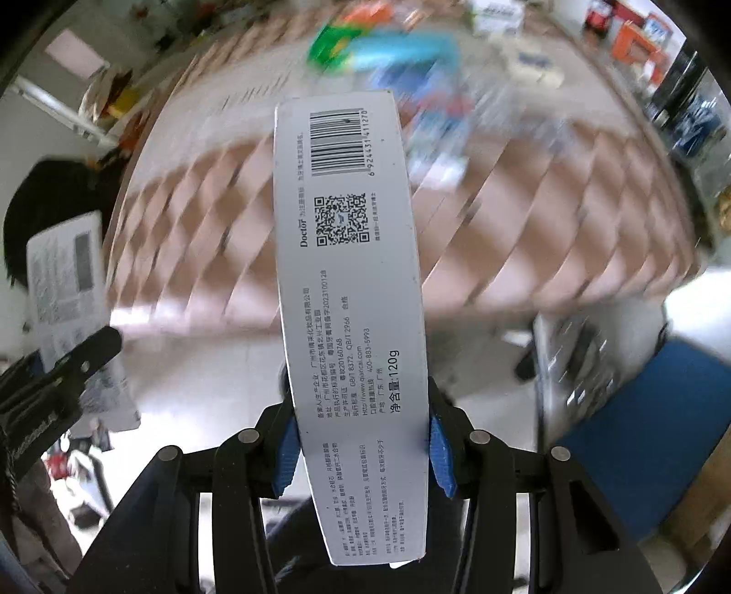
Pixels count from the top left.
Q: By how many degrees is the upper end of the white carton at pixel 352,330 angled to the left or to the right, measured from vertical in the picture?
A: 5 degrees left
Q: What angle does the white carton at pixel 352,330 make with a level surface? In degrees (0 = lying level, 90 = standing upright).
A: 11 degrees
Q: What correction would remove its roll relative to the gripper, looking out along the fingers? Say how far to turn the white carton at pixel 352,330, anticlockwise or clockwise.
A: turn it 5 degrees clockwise
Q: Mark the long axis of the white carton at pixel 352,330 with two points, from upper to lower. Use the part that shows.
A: 334,93 and 378,564
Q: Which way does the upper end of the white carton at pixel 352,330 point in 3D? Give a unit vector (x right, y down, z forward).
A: [-0.09, -1.00, -0.03]
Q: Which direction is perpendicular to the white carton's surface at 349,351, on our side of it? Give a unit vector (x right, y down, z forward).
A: [0.05, 0.02, -1.00]
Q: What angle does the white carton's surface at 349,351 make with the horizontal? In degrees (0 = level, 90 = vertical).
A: 15 degrees
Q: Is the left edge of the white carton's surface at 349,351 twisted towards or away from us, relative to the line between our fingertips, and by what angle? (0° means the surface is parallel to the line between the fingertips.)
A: 2 degrees towards
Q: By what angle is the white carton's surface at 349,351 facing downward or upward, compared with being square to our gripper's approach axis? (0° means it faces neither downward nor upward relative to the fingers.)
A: 11 degrees up
